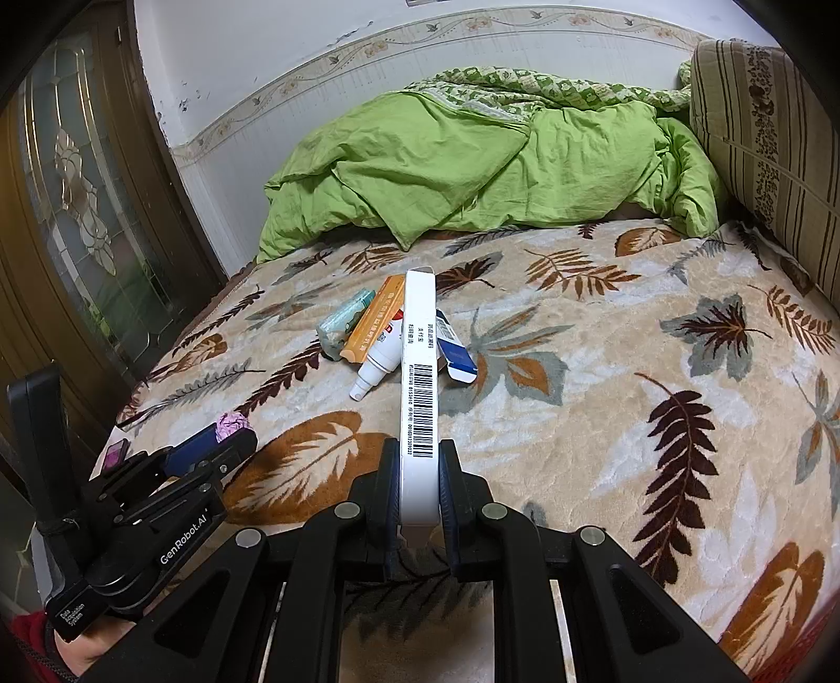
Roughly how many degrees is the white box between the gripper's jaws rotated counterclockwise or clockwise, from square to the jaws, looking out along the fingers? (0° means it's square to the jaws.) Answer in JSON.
{"direction": "CW", "degrees": 1}

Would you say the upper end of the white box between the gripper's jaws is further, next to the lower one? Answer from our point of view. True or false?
True.

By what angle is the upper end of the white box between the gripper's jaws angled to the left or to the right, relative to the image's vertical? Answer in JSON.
{"direction": "right", "degrees": 1}

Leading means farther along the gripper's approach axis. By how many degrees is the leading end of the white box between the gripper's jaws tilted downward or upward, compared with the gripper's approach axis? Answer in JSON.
{"direction": "up", "degrees": 48}

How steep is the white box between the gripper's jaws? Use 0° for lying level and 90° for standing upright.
22 degrees.

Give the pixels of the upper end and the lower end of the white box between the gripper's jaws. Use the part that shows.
[420, 269] and [417, 538]

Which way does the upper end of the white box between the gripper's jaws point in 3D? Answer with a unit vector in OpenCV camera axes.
x=0.01, y=-0.86, z=0.52

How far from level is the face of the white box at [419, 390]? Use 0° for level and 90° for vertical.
30 degrees.

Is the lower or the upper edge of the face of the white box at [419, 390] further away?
Upper.

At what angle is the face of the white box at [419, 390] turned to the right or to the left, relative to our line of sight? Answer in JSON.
{"direction": "right", "degrees": 7}

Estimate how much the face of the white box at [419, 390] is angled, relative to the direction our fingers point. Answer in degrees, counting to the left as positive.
-7

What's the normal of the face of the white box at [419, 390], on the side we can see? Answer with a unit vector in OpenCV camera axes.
x=0.11, y=-0.52, z=-0.85

